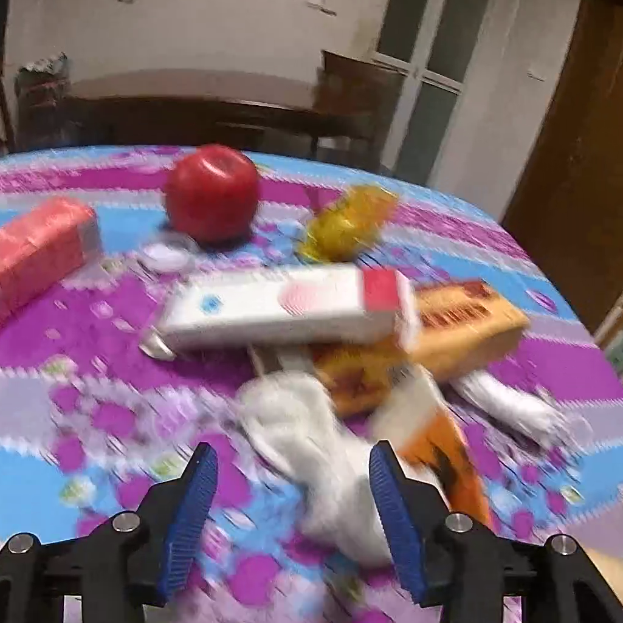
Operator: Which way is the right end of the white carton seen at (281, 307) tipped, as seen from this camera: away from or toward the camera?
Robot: Toward
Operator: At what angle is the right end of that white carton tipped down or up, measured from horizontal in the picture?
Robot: 3 degrees up
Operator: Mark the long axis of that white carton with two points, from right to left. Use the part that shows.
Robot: (413, 302) and (149, 316)
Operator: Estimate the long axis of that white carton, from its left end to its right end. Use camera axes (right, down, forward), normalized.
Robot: [0.99, -0.04, -0.11]
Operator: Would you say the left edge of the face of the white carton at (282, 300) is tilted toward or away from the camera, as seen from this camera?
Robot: Away
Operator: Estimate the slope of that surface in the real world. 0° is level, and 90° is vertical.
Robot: 20 degrees
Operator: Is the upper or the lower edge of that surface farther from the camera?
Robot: Upper
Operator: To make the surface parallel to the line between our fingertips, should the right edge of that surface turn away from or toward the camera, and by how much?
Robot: Turn it 8 degrees away from the camera
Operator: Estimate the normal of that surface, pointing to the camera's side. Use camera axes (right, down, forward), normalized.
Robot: [-0.09, -0.71, -0.70]
